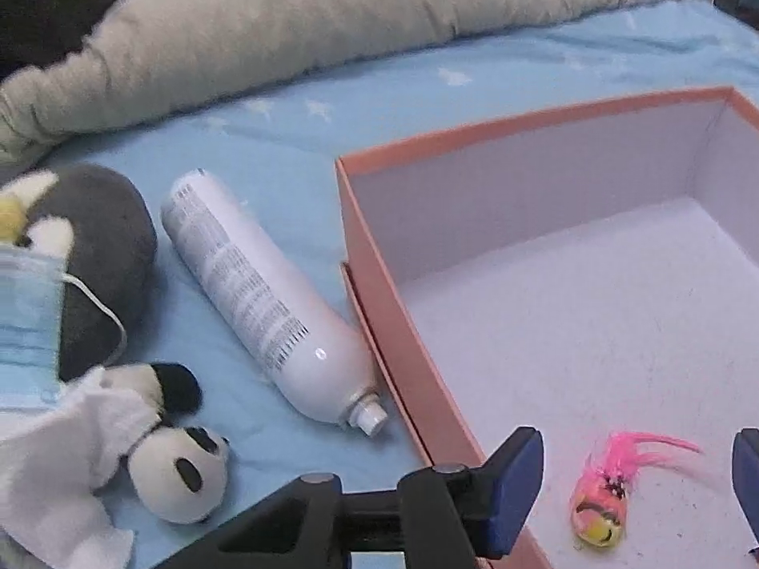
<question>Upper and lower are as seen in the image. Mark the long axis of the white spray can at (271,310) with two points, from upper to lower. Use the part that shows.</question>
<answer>(177,180) and (377,431)</answer>
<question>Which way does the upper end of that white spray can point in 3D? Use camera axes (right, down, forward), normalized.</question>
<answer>x=-0.64, y=-0.62, z=0.46</answer>
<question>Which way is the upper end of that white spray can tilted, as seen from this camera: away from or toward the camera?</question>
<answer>away</answer>
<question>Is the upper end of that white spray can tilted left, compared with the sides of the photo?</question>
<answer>yes</answer>
